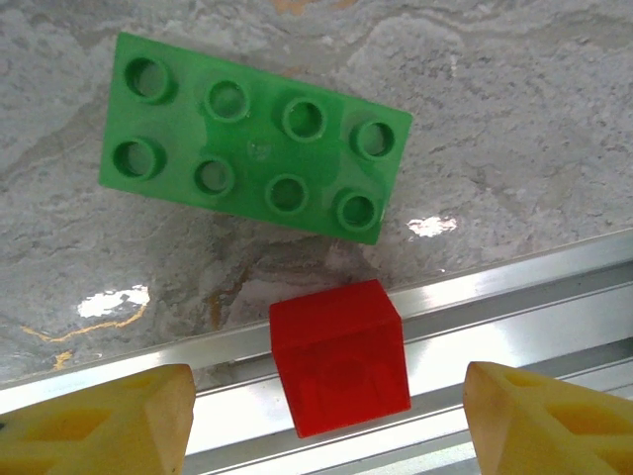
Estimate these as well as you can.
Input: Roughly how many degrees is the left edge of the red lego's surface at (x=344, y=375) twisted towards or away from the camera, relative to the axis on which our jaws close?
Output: 8 degrees towards the camera
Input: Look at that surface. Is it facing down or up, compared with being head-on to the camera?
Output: down
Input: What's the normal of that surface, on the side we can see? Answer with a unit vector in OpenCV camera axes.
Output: (0.12, 0.29, -0.95)
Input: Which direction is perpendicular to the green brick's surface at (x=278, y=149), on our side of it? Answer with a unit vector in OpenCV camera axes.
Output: (0.10, 0.23, -0.97)
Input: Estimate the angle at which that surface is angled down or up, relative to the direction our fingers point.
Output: 12 degrees up
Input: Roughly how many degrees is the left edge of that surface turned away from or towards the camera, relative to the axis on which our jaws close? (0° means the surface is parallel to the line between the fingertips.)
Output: 7 degrees towards the camera
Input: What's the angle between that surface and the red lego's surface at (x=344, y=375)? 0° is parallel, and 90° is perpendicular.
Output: 4 degrees
